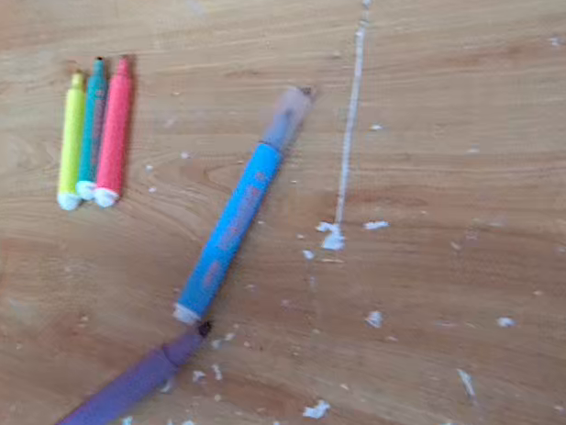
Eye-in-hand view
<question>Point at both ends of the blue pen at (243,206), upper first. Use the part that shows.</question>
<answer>(303,86) and (184,323)</answer>
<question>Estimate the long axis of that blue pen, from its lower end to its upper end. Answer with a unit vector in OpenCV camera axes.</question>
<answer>(0.44, -0.85, 0.29)</answer>
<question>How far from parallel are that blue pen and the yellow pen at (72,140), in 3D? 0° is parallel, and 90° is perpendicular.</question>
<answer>36 deg.</answer>
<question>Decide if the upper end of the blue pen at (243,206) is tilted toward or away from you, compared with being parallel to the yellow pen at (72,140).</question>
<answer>Toward.</answer>
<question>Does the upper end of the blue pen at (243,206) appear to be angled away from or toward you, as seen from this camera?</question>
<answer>Away.</answer>
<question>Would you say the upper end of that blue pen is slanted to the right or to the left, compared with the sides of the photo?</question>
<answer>Right.</answer>
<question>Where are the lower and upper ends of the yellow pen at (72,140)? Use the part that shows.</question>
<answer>(65,210) and (78,70)</answer>
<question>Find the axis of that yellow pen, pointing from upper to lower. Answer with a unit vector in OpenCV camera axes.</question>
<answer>(0.12, 0.83, -0.55)</answer>
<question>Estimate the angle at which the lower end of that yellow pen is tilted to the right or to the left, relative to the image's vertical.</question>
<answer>Left by 5 deg.</answer>
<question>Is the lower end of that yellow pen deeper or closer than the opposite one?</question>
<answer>Closer.</answer>
